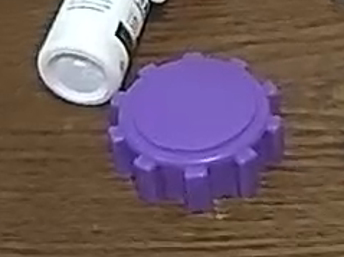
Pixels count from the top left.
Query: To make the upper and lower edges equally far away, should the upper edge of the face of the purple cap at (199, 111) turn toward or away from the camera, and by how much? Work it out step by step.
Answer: Normal (right, down, forward): [-0.11, -0.67, -0.74]
Result: Turn it 43 degrees toward the camera
